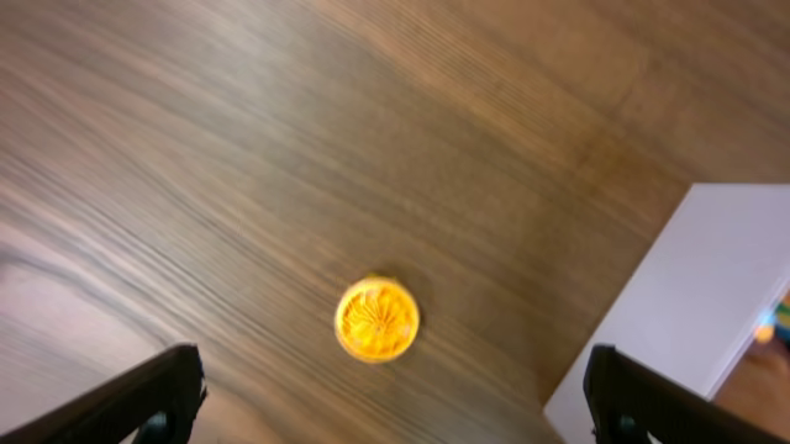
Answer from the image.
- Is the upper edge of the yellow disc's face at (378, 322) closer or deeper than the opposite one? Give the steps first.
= Normal (right, down, forward): x=0.10, y=0.08, z=-0.99
Result: Closer
